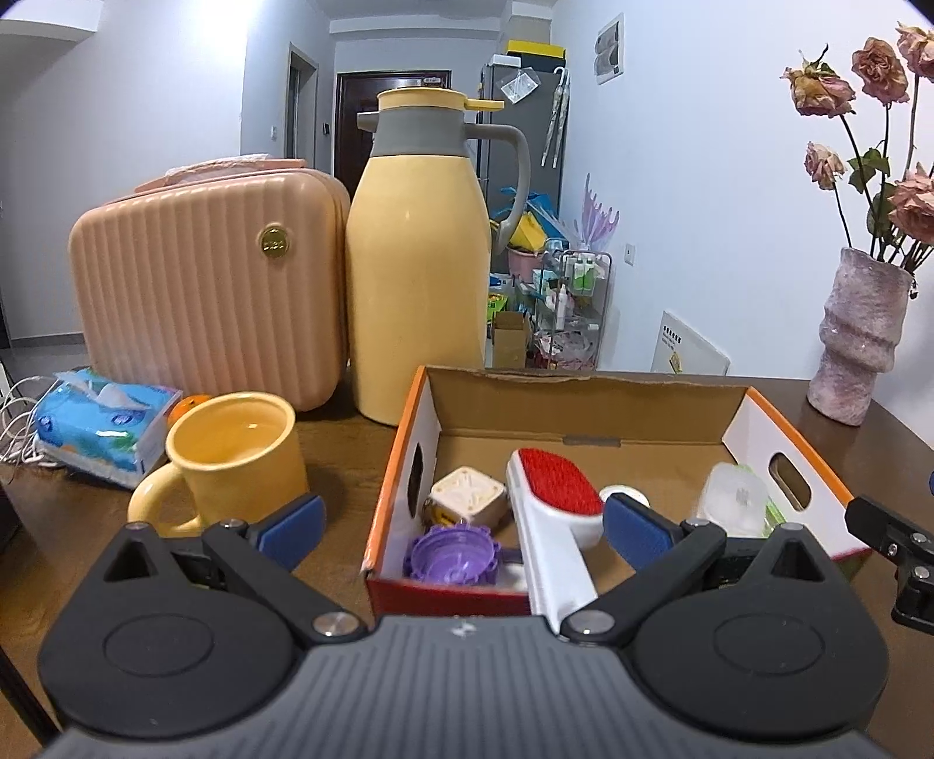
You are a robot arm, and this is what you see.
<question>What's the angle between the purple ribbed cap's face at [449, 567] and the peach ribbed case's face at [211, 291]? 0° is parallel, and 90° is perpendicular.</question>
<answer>77 degrees</answer>
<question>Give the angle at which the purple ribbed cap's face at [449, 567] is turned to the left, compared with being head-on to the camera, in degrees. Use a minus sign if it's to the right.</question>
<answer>5</answer>
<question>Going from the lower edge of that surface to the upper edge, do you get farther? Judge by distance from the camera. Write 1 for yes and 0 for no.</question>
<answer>1</answer>
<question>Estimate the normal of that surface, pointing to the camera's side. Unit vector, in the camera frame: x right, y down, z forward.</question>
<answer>x=-0.05, y=-0.77, z=-0.63</answer>
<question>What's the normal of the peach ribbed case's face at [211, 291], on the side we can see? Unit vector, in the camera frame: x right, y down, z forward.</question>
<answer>x=0.11, y=0.44, z=-0.89</answer>
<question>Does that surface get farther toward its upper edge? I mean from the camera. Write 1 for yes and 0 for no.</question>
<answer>0</answer>
